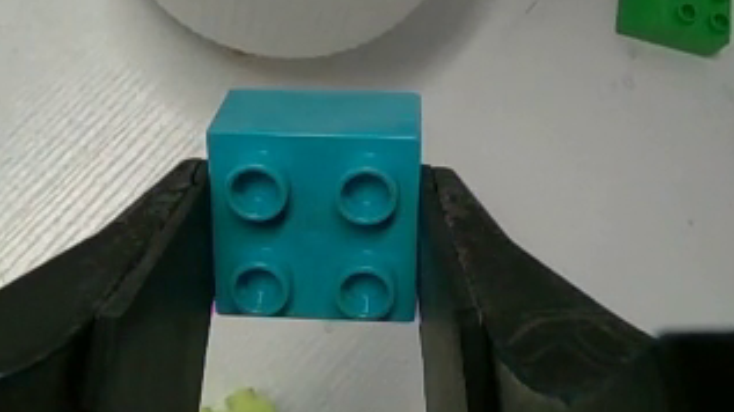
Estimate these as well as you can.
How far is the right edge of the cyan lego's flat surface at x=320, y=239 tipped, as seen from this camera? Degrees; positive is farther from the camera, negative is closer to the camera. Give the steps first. Normal (right, down, forward): x=-0.04, y=0.36, z=-0.93
Result: -6
